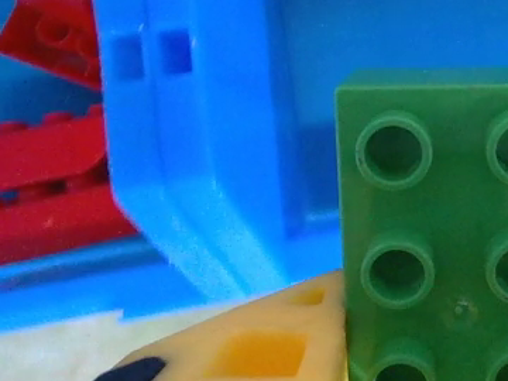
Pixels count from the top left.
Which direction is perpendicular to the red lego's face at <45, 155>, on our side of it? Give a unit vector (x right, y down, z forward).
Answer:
(-0.27, 0.03, -0.96)
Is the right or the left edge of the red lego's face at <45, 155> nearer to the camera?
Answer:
The right edge
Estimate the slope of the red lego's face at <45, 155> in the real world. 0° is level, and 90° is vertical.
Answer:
2°
